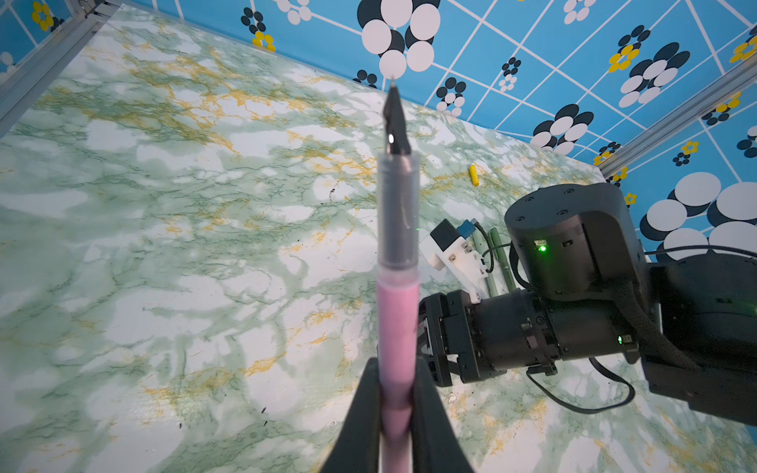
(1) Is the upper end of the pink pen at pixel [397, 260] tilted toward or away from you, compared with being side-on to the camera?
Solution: toward me
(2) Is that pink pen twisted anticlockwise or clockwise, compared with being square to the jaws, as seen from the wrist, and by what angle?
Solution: 0 deg
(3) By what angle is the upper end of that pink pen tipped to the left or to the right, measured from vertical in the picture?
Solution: 0 deg
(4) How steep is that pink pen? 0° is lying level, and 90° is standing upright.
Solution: 43 deg
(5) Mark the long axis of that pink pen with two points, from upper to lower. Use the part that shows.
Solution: [398, 83] and [397, 472]
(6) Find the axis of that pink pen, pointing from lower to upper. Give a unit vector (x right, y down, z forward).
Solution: [-0.02, -0.95, -0.32]
